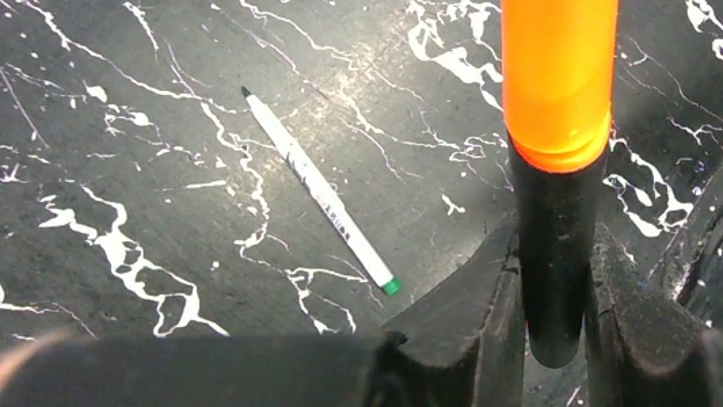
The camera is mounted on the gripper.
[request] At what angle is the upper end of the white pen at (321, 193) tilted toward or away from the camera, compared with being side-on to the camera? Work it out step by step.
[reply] Ends: upper (243, 86); lower (395, 293)
Axis, lower to upper (right, down, forward): (-0.57, -0.82, 0.04)
Result: 5° away.
